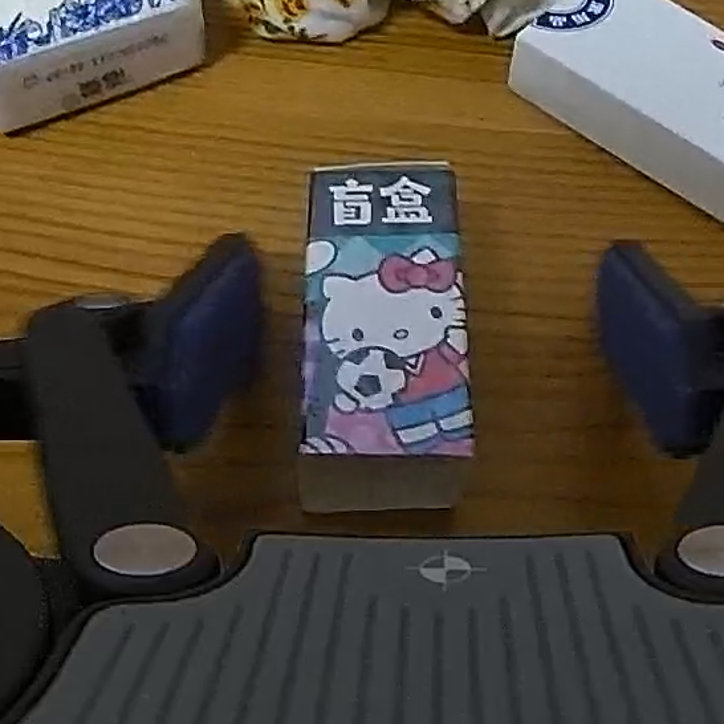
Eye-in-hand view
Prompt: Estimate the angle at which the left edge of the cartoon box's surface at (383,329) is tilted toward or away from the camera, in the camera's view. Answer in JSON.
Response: {"direction": "away", "degrees": 3}

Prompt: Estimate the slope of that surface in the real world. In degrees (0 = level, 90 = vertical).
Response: 2°

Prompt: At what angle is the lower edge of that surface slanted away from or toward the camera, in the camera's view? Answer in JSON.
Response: {"direction": "toward", "degrees": 29}

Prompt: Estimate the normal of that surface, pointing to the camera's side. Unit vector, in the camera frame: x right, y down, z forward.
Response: [-0.07, -0.45, -0.89]

